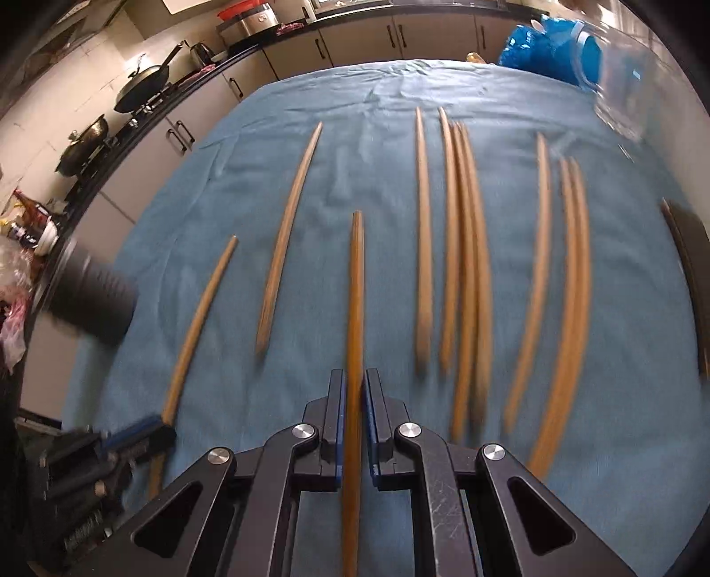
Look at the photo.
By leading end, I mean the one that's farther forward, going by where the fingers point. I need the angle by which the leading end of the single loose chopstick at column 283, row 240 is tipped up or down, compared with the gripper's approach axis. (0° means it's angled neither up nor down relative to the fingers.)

up by 51 degrees

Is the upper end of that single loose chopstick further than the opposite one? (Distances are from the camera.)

yes

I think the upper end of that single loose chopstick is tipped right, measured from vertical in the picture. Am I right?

yes

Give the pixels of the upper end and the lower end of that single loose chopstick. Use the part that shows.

column 318, row 122 and column 259, row 361

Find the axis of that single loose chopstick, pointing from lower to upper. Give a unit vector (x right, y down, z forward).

x=0.06, y=-0.88, z=0.46

